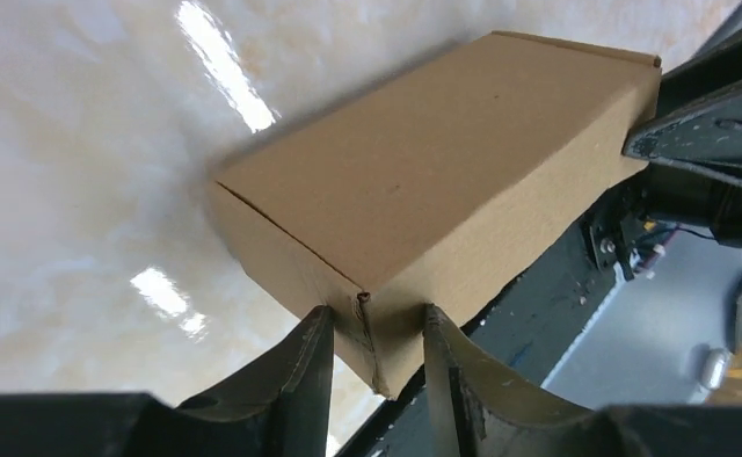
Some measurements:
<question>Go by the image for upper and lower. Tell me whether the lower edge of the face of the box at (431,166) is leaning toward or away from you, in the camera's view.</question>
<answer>toward</answer>
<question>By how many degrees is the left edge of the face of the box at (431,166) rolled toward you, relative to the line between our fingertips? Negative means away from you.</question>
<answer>-5</answer>
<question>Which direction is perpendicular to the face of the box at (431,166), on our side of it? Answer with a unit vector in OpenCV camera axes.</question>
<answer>[-0.12, -0.74, -0.66]</answer>
